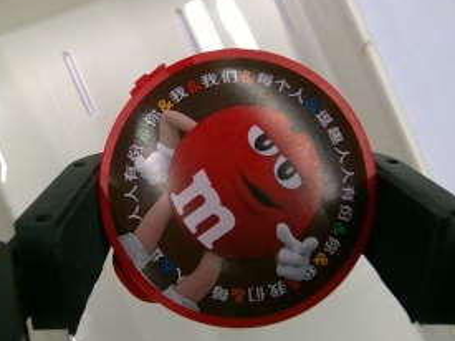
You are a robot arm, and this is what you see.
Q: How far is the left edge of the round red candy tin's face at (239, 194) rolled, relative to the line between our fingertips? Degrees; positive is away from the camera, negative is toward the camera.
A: 0
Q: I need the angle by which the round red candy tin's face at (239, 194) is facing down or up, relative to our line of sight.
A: 7 degrees down
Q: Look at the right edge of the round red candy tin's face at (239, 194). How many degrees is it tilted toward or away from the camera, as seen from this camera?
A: 6 degrees away from the camera
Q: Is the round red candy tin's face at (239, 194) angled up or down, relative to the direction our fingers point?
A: up
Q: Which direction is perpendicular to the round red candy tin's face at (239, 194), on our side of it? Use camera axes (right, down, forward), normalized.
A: [0.08, 0.05, -1.00]
